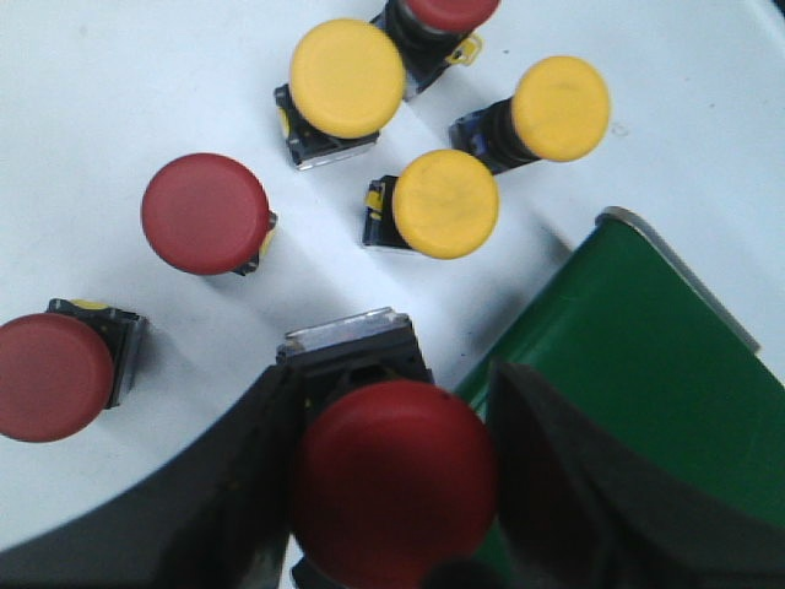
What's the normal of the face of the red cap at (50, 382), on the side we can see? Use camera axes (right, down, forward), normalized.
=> x=0.24, y=0.04, z=-0.97
